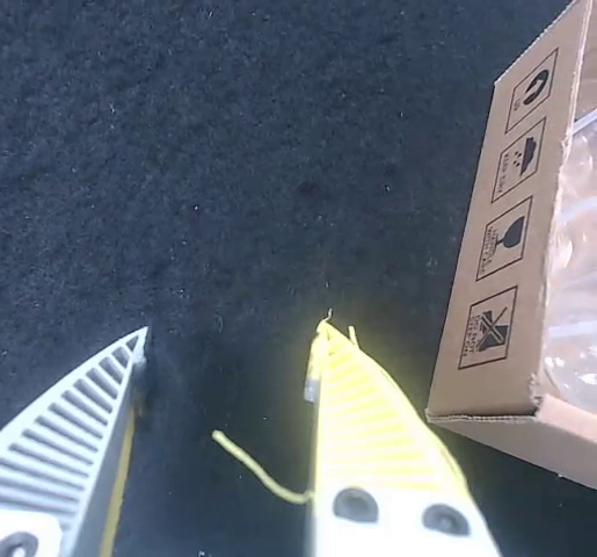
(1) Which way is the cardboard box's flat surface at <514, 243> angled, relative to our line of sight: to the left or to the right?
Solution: Left
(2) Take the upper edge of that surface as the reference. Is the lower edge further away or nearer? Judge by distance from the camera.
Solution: Nearer
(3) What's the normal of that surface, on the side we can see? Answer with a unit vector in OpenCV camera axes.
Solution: x=-0.92, y=-0.36, z=-0.17
